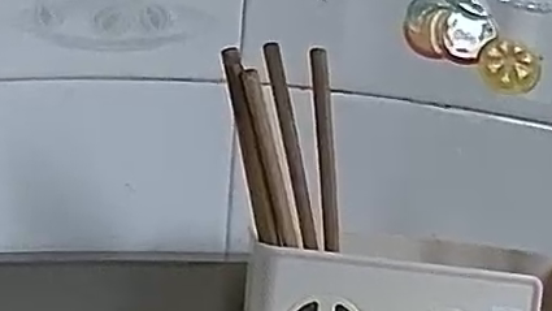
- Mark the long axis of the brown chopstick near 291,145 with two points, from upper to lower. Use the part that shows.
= 269,41 and 312,250
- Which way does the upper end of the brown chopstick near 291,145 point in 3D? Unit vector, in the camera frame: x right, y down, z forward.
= (-0.18, -0.86, -0.47)
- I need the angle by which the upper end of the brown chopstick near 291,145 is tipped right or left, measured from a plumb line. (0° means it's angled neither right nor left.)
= 16° left.
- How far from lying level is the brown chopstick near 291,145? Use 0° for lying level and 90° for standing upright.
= 62°.
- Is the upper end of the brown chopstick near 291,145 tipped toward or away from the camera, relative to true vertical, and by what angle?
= 24° toward.
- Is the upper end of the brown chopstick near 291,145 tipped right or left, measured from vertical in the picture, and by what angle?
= 12° left.
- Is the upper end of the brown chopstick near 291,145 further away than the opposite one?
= No.
